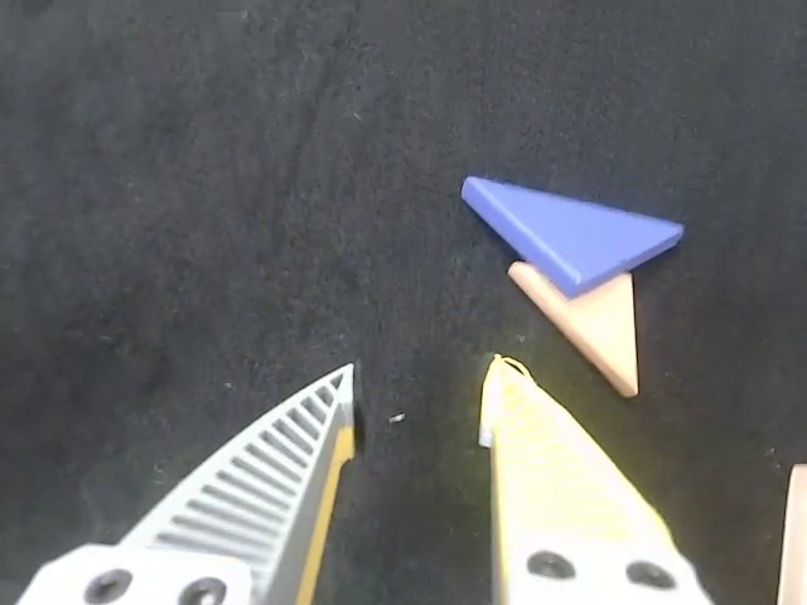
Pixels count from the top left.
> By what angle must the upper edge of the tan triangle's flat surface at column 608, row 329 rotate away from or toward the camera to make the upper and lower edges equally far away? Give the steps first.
Normal (right, down, forward): (0.15, -0.17, -0.97)
Result: turn it toward the camera by 8°
